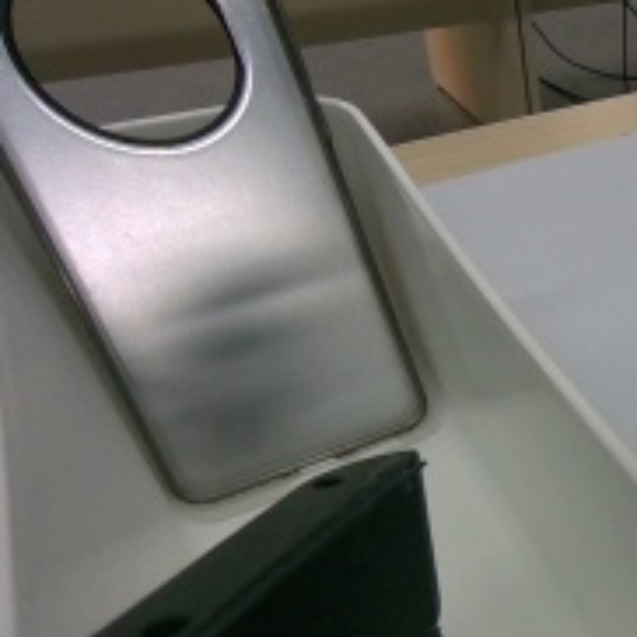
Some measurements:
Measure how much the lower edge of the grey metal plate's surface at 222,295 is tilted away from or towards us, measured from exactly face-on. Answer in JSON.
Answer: {"direction": "away", "degrees": 2}
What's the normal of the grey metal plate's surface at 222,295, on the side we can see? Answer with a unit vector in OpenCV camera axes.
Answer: x=0.07, y=0.06, z=-1.00
